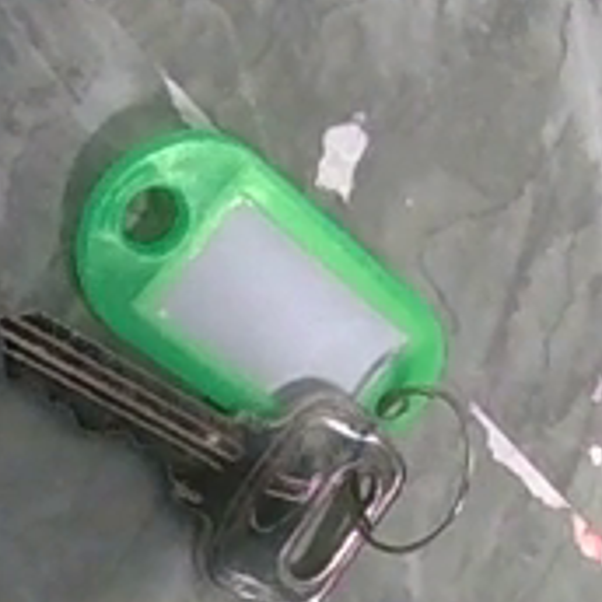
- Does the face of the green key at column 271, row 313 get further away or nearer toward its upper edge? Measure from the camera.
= nearer
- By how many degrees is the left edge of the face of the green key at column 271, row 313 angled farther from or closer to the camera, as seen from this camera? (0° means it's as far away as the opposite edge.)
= closer to the camera by 32 degrees
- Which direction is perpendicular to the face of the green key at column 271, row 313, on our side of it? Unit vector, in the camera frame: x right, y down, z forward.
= [0.48, 0.46, -0.75]
